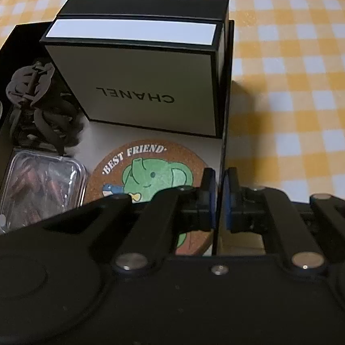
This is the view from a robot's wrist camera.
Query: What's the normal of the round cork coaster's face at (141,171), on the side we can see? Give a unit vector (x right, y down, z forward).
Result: (-0.17, -0.33, -0.93)
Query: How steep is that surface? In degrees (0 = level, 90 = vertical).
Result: 4 deg
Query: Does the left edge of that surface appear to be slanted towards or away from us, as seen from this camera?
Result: away
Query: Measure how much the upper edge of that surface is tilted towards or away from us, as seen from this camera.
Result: 20 deg away
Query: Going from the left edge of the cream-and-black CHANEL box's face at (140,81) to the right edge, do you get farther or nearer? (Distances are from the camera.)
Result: nearer
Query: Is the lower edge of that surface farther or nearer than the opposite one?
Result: farther
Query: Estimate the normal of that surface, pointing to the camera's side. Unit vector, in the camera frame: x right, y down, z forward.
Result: (-0.22, 0.91, -0.36)
